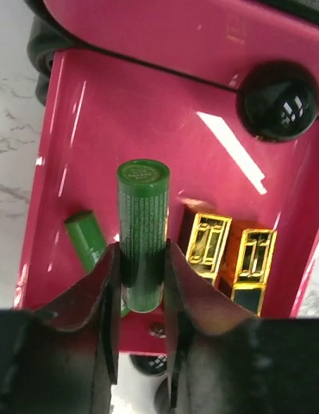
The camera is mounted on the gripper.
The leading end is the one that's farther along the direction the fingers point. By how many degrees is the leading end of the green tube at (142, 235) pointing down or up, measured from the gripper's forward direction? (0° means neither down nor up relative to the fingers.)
up by 73°
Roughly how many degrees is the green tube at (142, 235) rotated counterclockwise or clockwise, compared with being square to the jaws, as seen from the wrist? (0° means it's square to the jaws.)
0°
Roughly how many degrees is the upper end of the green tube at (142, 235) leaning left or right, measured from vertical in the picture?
left by 1°
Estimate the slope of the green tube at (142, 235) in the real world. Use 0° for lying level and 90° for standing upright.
32°
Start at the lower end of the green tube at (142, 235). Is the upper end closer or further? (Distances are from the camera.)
closer
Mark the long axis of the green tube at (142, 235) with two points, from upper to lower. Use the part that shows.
(141, 159) and (143, 312)
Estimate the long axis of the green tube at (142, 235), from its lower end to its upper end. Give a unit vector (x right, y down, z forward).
x=0.02, y=-0.84, z=-0.54
